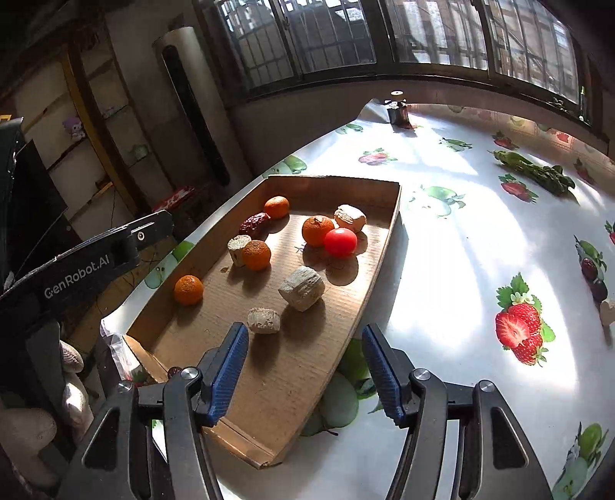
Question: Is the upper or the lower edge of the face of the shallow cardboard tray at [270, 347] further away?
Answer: The upper edge

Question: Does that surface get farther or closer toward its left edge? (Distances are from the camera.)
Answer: Farther

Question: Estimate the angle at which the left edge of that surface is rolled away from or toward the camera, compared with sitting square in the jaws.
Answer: Away from the camera by 14 degrees

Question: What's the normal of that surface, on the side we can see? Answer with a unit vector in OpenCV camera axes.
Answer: (-0.23, -0.70, -0.67)

